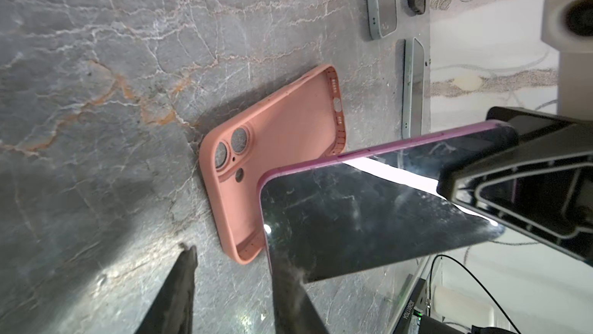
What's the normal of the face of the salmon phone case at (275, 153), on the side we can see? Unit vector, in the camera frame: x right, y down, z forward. [0.84, 0.11, -0.54]
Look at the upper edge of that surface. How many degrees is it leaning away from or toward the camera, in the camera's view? 9 deg toward the camera.
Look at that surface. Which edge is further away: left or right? The right edge.
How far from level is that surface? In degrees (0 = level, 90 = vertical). 0 deg.
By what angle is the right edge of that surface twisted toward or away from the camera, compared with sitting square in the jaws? 43 deg away from the camera.
